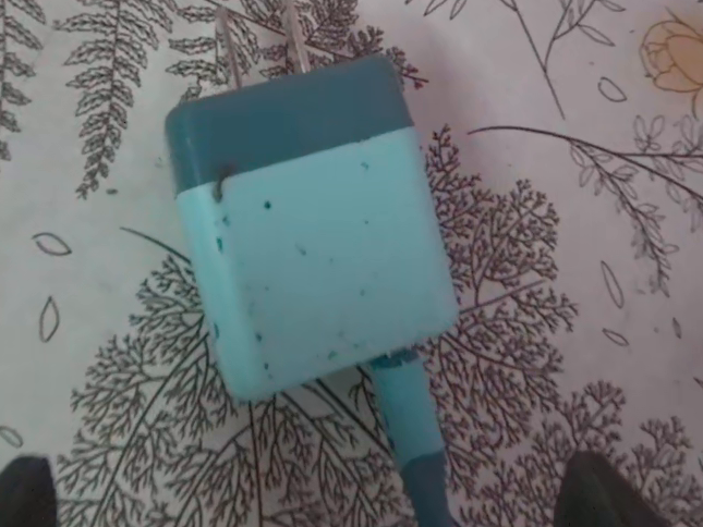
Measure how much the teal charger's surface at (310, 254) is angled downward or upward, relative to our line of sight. 3 degrees down
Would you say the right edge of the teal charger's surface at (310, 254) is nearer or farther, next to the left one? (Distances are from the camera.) farther
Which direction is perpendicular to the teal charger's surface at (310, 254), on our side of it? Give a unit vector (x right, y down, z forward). [0.26, 0.06, -0.97]
